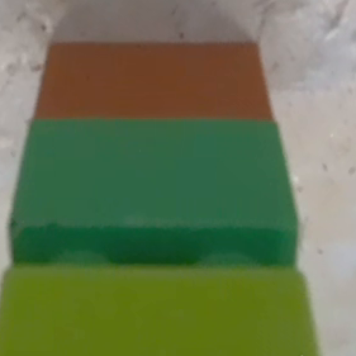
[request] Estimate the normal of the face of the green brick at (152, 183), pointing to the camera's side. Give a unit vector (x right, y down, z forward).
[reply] [0.02, -0.77, -0.64]
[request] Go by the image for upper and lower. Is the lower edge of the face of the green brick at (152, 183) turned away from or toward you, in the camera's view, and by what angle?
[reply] 50° toward.
